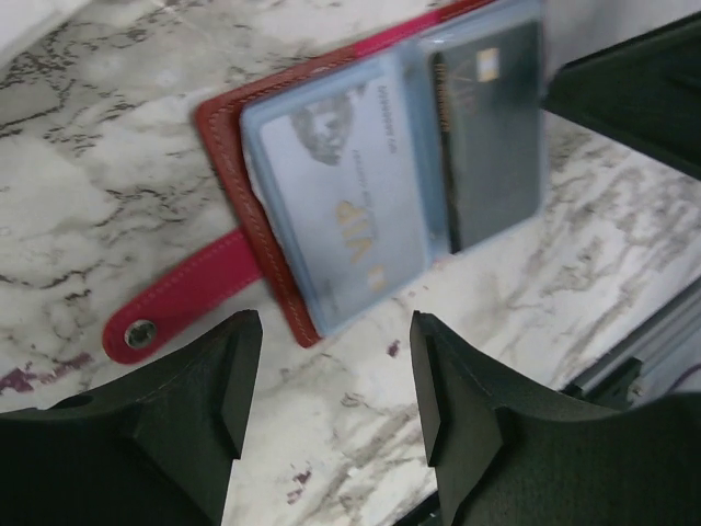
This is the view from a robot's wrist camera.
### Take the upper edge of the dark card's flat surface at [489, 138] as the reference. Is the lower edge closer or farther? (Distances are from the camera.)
Farther

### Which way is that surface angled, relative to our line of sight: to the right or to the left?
Right

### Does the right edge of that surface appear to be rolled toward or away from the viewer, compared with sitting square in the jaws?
Away

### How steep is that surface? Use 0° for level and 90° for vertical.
3 deg

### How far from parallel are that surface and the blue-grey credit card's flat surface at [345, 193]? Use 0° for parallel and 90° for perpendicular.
3 deg

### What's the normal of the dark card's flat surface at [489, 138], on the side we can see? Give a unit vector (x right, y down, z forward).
[0.49, 0.35, -0.80]

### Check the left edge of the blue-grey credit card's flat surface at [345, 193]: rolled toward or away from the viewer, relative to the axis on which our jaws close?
Toward

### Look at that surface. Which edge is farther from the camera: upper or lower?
The lower edge

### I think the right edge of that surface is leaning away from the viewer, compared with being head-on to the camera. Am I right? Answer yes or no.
Yes

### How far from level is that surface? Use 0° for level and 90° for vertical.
1 deg

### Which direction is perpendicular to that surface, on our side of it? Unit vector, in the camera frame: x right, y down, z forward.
[0.53, 0.35, -0.77]

